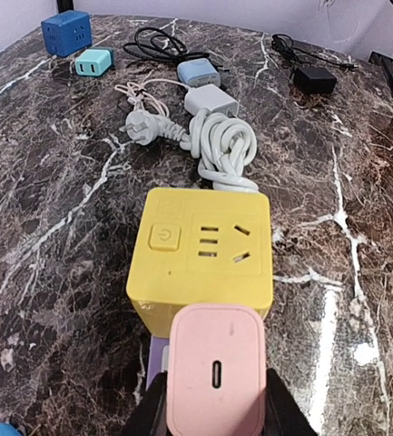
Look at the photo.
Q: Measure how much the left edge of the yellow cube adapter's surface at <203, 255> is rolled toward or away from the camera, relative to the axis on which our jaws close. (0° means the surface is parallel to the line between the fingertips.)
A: 1° toward
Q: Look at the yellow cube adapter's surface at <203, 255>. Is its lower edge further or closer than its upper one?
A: closer
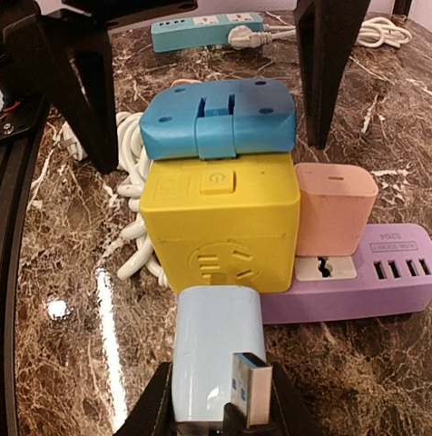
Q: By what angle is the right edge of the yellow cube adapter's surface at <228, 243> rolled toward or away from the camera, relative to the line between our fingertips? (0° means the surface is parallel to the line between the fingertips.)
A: 1° toward
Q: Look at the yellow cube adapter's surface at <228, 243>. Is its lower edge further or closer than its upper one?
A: further
